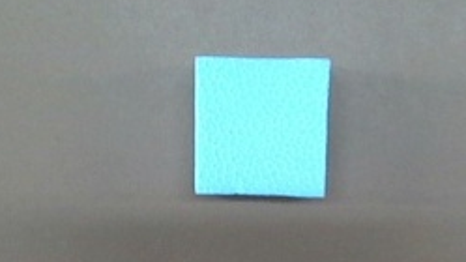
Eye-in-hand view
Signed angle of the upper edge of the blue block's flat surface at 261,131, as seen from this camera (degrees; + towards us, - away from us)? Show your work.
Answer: Normal (right, down, forward): x=-0.04, y=0.06, z=-1.00
Result: 4
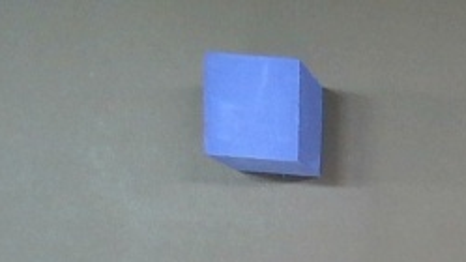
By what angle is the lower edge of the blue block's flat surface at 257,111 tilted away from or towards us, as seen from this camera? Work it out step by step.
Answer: Normal (right, down, forward): x=-0.32, y=-0.19, z=-0.93
Result: 13 degrees towards
